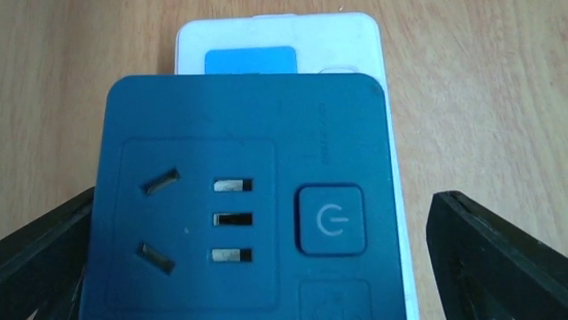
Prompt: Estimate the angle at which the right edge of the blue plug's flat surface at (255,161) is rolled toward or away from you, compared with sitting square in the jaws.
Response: 0 degrees

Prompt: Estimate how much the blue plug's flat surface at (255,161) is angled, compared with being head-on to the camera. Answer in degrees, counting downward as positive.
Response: -6

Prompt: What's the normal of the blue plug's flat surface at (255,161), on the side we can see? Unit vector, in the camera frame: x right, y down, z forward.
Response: x=0.02, y=-0.11, z=-0.99

